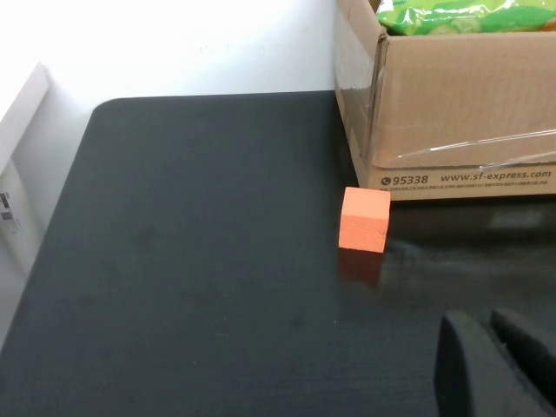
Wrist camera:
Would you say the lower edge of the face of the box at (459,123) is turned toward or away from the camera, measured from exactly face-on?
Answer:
away
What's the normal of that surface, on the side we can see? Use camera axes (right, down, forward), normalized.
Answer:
x=0.05, y=0.68, z=-0.74
